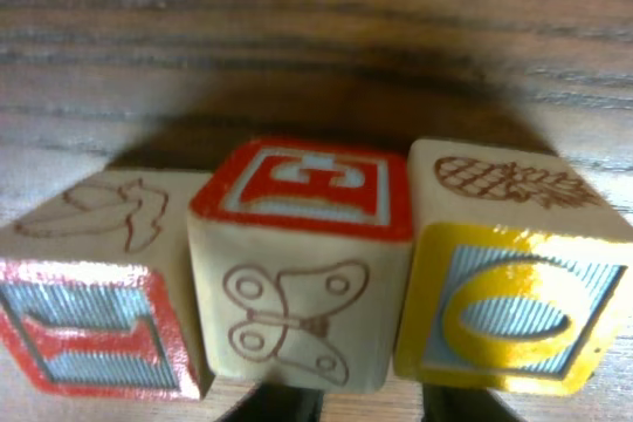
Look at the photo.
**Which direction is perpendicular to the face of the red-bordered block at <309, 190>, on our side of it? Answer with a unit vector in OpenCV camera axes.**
x=0.03, y=-0.84, z=-0.54

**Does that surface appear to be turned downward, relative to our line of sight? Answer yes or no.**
No.

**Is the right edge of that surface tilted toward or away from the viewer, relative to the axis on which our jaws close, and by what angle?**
6 degrees away.

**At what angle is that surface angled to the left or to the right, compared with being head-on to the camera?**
2 degrees right.

